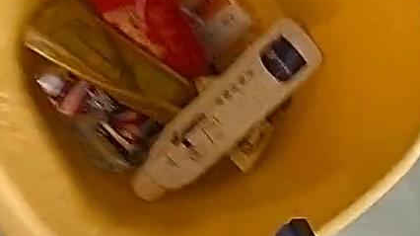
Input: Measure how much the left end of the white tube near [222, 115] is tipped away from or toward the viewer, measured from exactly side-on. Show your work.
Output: Ends: left [138, 196]; right [305, 32]
Axis, right to left (right, down, forward): [-0.68, 0.66, 0.32]
Result: 18° away
